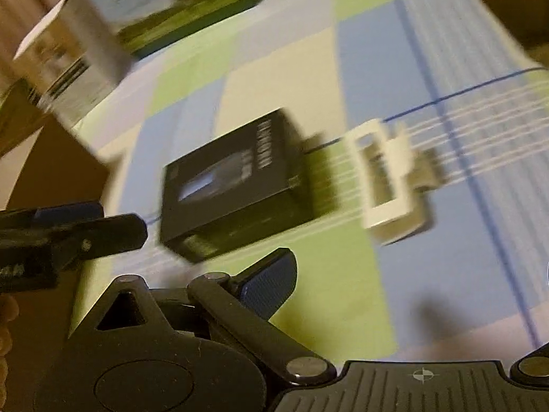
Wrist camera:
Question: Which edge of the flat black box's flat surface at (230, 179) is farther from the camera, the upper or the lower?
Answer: Upper.

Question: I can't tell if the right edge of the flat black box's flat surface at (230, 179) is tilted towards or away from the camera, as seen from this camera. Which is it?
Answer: Towards.

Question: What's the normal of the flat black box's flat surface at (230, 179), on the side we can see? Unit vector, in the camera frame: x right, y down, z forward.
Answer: (-0.52, -0.42, -0.74)

